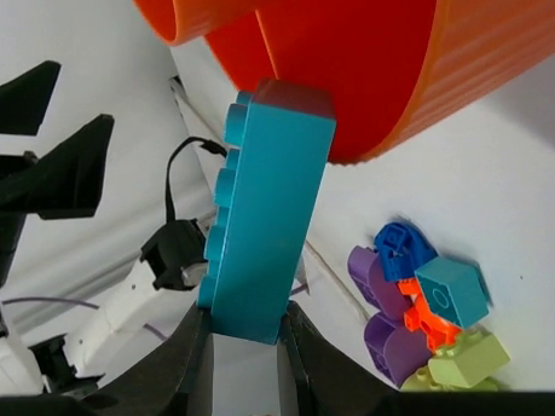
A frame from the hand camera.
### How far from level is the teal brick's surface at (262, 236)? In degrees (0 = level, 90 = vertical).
66 degrees

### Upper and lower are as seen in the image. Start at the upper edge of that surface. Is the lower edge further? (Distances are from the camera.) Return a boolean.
true

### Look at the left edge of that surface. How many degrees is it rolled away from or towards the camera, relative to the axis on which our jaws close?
away from the camera by 4 degrees

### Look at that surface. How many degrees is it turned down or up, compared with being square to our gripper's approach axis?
up by 26 degrees

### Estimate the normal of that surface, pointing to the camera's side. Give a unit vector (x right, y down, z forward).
(-0.02, 0.34, -0.94)

